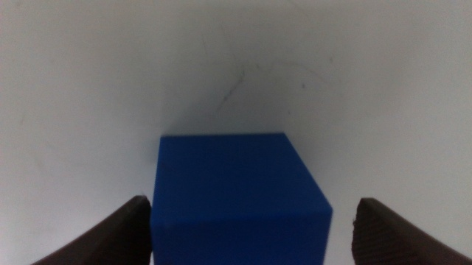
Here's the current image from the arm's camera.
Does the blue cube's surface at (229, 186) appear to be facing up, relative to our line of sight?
Yes.
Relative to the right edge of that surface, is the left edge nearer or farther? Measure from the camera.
Nearer.
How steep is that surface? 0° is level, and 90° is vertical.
90°.
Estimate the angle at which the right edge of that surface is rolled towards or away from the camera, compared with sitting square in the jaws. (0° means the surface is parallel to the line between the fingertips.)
5° away.
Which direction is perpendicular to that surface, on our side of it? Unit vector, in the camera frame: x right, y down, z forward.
(0.10, -0.90, -0.42)
